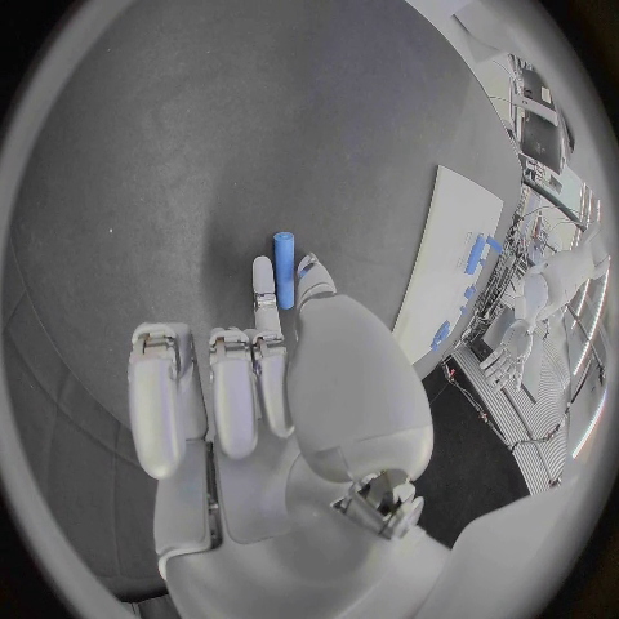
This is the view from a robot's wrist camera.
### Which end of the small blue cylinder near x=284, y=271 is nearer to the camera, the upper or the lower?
upper

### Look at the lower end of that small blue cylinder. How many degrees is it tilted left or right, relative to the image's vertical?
right by 1°

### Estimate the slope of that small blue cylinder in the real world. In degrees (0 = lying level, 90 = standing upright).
1°

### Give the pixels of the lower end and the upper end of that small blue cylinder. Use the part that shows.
x=285, y=310 and x=283, y=232

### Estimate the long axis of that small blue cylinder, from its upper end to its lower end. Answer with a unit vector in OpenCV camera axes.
[-0.06, 0.78, 0.63]

